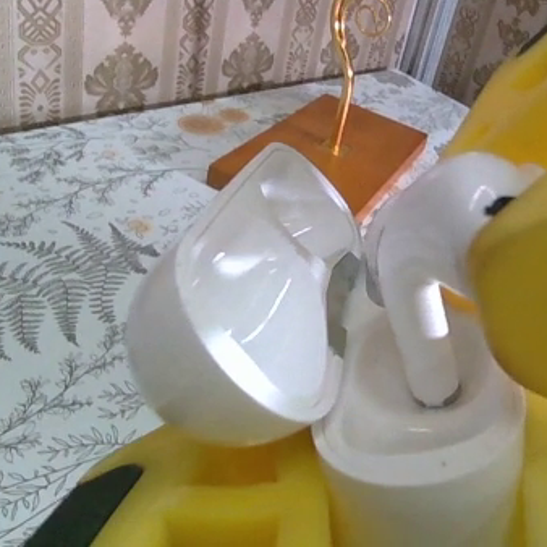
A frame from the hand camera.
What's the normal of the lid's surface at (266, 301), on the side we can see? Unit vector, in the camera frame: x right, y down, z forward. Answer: (0.68, -0.60, -0.42)
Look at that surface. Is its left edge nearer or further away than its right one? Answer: Nearer.
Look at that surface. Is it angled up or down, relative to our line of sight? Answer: Up.
